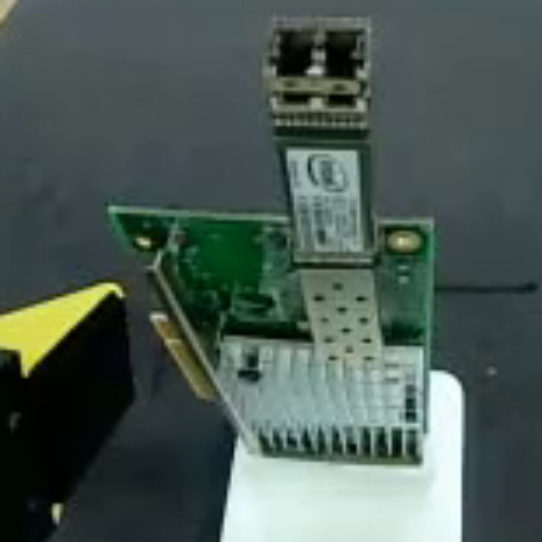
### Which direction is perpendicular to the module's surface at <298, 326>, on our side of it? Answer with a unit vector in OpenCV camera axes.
[-0.12, 0.81, -0.57]

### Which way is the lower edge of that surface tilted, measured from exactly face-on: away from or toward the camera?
Away

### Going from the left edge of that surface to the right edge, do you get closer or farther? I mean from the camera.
Closer

